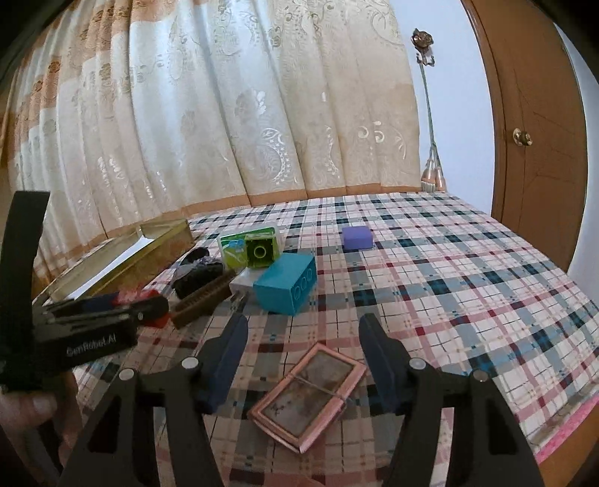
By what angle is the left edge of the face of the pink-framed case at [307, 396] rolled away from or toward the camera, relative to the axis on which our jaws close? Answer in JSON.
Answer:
{"direction": "away", "degrees": 9}
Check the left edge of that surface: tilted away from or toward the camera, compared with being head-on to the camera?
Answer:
away
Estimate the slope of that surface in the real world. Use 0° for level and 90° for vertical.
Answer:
2 degrees
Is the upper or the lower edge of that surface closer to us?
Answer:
the lower edge
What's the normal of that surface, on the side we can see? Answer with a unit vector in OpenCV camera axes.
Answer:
x=-0.16, y=-0.90, z=-0.40
